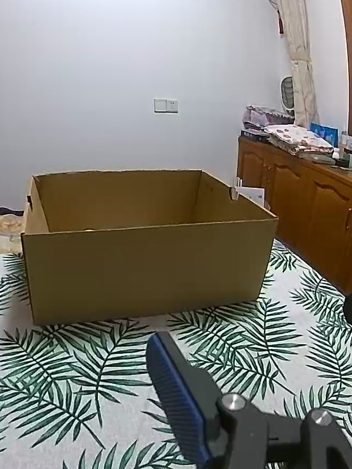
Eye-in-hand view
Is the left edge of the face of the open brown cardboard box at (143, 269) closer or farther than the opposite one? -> Closer
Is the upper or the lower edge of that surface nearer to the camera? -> Upper
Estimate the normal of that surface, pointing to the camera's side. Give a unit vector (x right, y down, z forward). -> [0.35, 0.46, -0.81]
